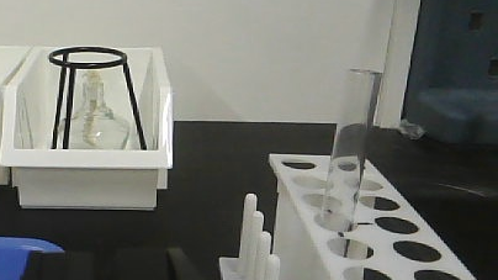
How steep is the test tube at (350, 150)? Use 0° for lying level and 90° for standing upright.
84 deg
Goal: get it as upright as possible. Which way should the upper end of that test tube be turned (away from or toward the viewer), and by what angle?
Turn it away from the viewer by 5 deg
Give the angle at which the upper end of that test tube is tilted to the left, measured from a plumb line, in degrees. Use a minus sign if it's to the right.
-2
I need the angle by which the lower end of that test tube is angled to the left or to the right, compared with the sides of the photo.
Left by 11 deg
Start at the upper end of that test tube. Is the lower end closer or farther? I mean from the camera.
Farther
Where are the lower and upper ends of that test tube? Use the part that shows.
(334, 230) and (366, 70)
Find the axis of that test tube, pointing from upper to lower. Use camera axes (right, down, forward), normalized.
[-0.10, 0.90, 0.43]
